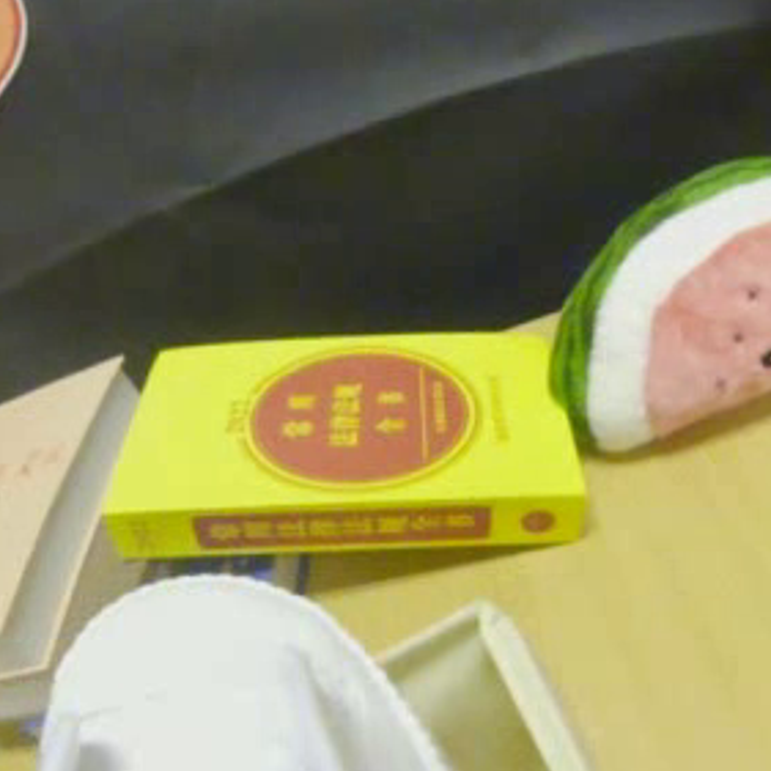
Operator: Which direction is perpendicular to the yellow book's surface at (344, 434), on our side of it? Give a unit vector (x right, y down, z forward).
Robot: (-0.03, -0.77, -0.63)
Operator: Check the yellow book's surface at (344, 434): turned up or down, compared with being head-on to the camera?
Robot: Up
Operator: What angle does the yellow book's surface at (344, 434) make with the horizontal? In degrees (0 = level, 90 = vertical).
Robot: 22 deg
